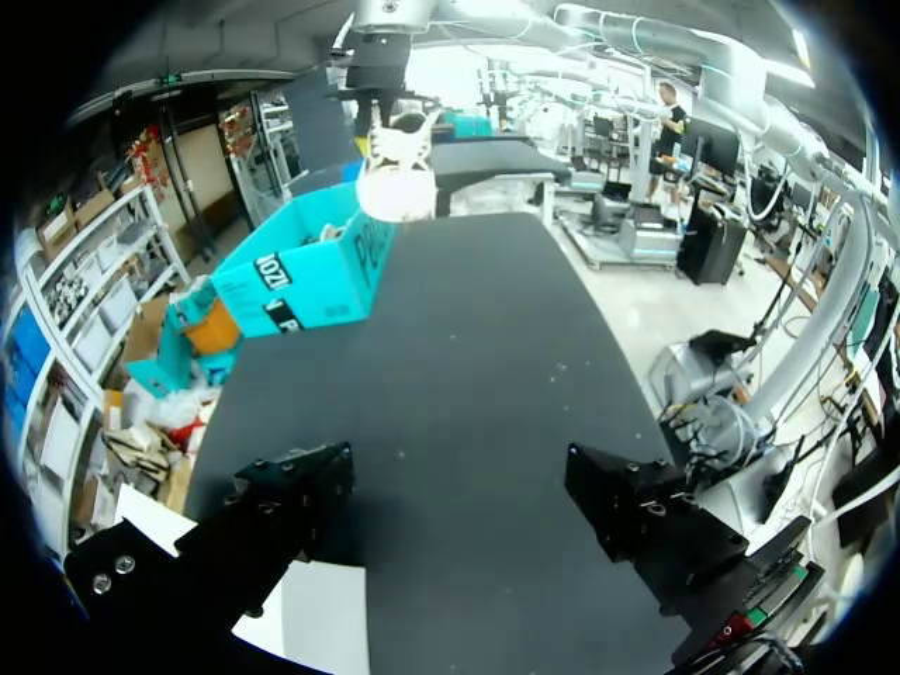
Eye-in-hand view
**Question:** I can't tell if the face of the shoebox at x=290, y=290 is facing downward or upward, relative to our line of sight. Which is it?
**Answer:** down

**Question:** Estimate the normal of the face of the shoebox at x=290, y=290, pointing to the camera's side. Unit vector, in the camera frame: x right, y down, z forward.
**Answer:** x=0.04, y=0.69, z=-0.72

